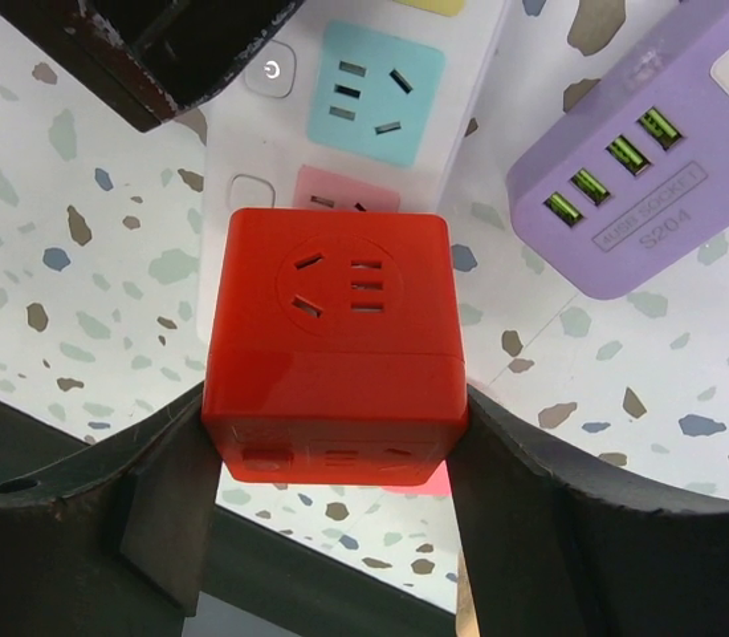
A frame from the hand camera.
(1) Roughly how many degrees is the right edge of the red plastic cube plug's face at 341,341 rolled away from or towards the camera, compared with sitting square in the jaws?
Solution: Away by 1 degree
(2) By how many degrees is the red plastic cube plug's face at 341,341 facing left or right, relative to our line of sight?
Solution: Right by 2 degrees
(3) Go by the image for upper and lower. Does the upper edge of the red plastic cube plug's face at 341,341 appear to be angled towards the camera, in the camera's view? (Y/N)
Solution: N
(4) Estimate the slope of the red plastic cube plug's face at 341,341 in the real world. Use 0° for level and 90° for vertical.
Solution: 65 degrees
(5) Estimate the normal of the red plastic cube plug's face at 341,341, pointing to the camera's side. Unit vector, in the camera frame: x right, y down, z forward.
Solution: (0.07, -0.49, -0.87)
